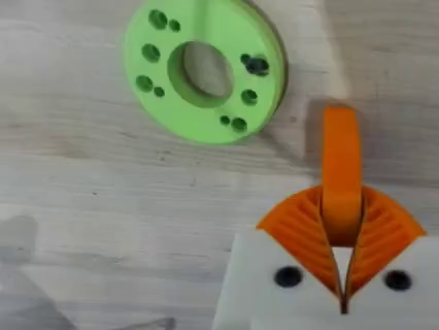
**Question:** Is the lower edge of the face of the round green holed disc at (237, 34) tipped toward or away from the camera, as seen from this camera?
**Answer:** away

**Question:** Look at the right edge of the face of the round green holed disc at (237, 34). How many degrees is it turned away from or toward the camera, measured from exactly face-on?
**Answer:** 16 degrees toward

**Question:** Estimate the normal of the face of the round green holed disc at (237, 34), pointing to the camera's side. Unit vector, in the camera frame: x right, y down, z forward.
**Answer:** x=-0.30, y=0.48, z=-0.83

